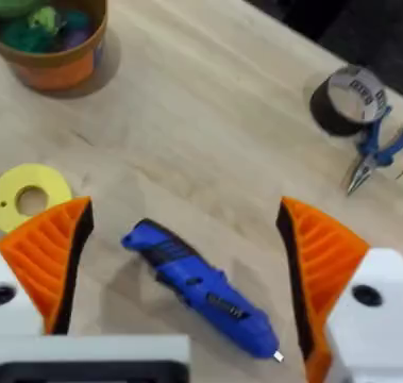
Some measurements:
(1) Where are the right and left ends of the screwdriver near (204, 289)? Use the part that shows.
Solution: (282, 360) and (134, 225)
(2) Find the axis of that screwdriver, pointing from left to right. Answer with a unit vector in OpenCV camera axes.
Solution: x=0.75, y=0.66, z=-0.03
